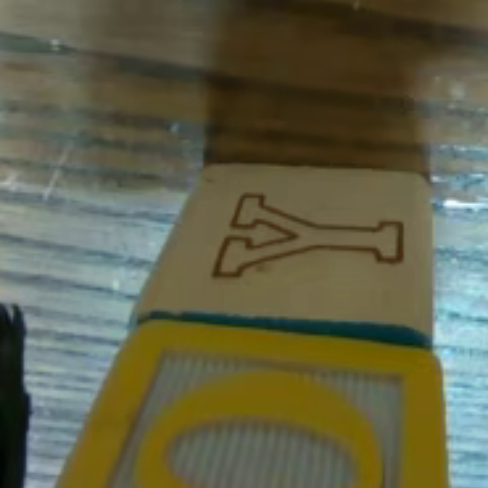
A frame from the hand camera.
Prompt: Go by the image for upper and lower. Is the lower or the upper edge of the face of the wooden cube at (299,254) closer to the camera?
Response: lower

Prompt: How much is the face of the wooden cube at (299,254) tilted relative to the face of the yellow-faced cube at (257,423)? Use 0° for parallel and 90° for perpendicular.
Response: 4°

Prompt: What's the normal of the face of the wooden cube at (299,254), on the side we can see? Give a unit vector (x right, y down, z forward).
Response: [-0.04, -0.83, -0.55]

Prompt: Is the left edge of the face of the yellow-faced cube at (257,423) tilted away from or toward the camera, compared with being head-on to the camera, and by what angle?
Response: 2° away

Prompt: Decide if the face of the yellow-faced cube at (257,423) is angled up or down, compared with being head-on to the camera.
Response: up

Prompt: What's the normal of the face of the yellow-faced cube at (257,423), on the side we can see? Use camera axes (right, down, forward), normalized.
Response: [-0.02, -0.80, -0.60]

